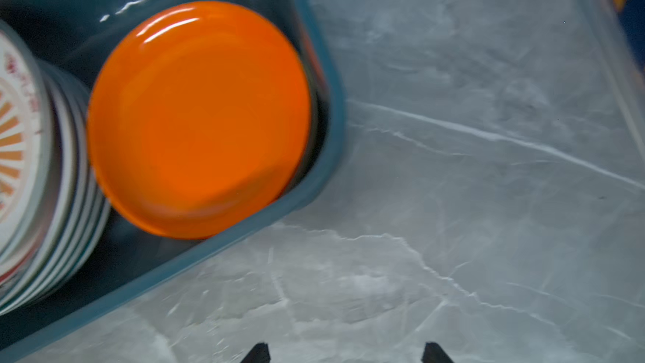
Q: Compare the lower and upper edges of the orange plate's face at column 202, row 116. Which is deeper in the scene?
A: upper
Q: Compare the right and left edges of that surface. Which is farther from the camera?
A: left
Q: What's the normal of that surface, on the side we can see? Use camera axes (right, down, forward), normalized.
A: x=-0.19, y=-0.17, z=-0.97
